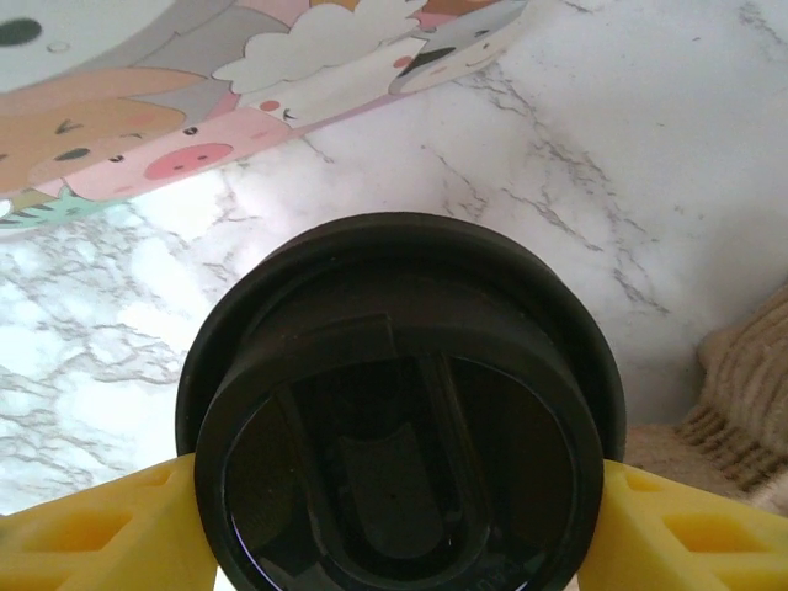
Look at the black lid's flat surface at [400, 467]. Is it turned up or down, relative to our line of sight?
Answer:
down
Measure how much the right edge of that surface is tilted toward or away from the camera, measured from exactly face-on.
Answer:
0°
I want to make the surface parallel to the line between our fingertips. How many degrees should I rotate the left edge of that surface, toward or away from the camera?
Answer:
0°
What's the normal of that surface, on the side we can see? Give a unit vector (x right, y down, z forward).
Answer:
[-0.01, 0.27, -0.96]
